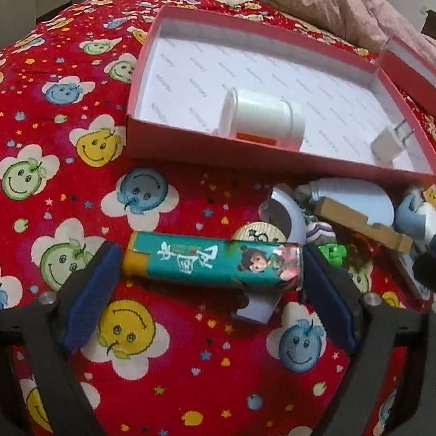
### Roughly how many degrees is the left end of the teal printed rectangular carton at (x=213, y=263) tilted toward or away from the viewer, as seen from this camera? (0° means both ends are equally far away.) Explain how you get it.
Ends: left (x=124, y=252); right (x=302, y=268)
Axis, right to left (right, down, forward): [-1.00, -0.08, 0.06]
Result: 4 degrees away

